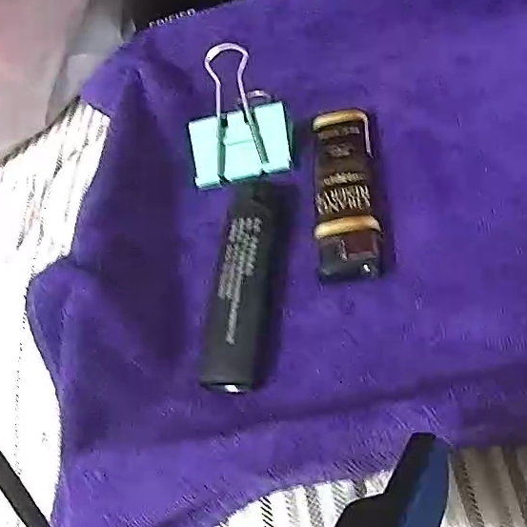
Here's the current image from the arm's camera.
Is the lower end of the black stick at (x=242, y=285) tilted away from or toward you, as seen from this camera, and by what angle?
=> 29° toward me.
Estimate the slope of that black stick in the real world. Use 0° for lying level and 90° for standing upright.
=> 1°.
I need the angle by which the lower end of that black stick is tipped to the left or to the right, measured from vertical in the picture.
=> 9° to the left.
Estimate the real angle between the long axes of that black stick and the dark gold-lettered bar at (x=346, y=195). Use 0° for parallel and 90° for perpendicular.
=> 10°.
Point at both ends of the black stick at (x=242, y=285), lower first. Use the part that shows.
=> (x=229, y=392) and (x=262, y=179)
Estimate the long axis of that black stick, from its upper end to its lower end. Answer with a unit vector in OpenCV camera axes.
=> (-0.13, 0.85, -0.51)
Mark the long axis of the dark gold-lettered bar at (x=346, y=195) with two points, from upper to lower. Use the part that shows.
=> (x=339, y=110) and (x=356, y=279)
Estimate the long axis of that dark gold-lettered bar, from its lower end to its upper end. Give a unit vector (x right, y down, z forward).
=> (-0.02, -0.82, 0.57)
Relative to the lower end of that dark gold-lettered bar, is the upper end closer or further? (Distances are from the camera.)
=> Further.
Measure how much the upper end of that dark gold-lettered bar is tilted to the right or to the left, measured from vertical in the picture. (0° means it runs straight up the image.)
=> 6° to the left.
